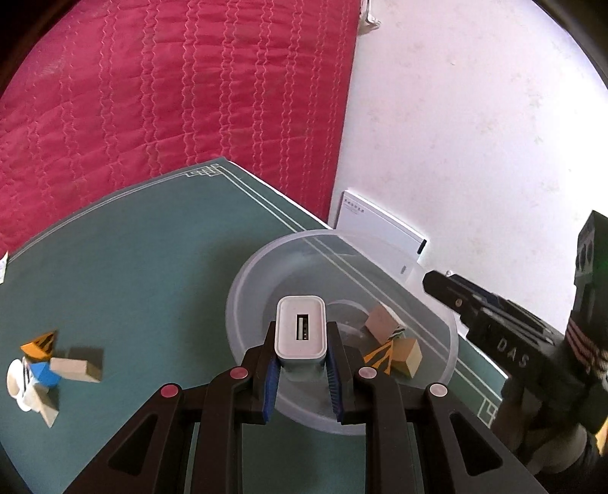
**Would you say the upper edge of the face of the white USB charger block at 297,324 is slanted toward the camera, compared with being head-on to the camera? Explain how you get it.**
Normal (right, down, forward): (0.02, -0.68, -0.73)
Result: no

